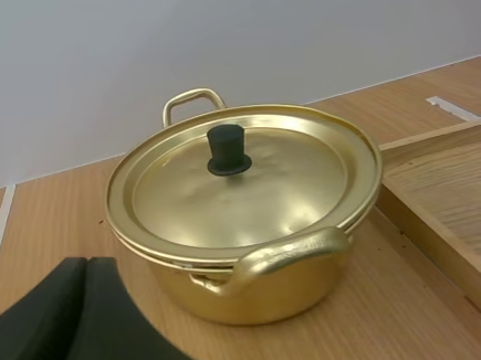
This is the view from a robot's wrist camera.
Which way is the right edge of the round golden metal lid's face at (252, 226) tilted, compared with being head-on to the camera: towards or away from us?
Towards.
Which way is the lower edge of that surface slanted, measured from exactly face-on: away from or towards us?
Towards.
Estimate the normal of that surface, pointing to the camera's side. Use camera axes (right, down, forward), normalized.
x=-0.16, y=-0.82, z=-0.56
